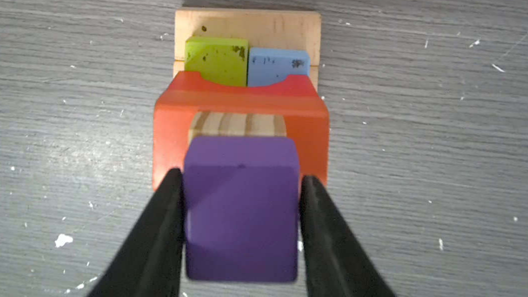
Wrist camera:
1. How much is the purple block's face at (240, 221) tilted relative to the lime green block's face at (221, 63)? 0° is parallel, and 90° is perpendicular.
8°
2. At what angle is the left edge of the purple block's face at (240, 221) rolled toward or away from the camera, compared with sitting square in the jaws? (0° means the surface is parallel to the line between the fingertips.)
away by 1°
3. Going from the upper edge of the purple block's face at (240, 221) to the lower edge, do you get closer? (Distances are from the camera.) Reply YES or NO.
NO
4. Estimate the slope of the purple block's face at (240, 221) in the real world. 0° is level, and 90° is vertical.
5°
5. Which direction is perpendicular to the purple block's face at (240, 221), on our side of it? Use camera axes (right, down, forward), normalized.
[0.03, 0.39, -0.92]
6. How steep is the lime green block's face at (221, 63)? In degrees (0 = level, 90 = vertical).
13°
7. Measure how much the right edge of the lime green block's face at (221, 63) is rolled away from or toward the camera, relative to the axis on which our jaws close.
toward by 5°
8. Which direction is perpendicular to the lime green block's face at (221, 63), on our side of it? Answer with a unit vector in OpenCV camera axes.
[-0.03, 0.26, -0.97]
